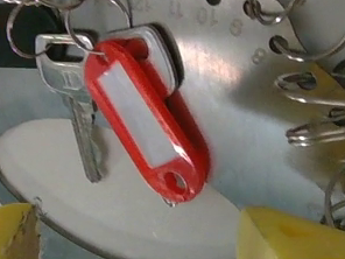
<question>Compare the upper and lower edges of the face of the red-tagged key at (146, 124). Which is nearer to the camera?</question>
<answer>upper</answer>
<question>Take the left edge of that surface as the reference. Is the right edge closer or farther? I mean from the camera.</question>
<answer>closer</answer>
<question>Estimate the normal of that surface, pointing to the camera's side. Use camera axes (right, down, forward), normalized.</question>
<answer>(-0.52, 0.41, -0.75)</answer>
